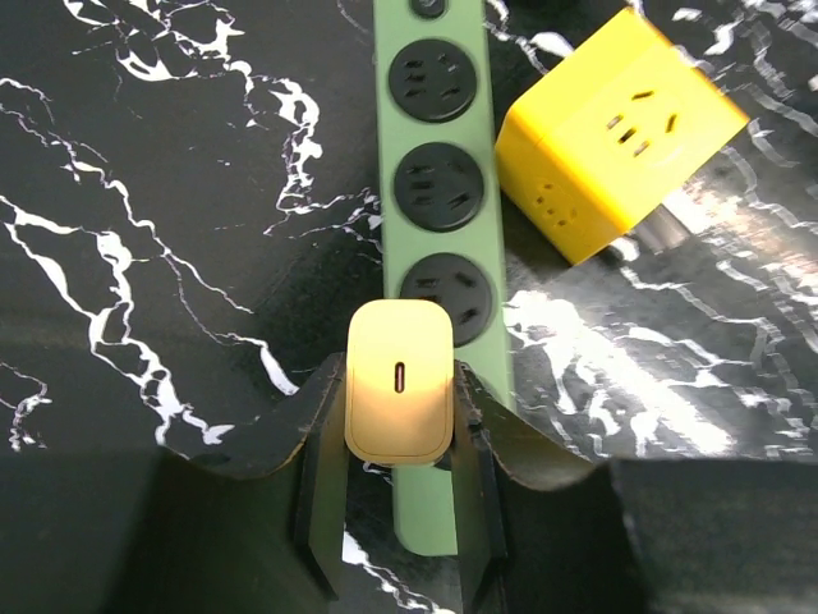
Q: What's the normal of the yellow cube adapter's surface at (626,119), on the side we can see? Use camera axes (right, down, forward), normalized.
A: x=-0.02, y=-0.14, z=-0.99
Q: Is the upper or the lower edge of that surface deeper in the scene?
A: Upper
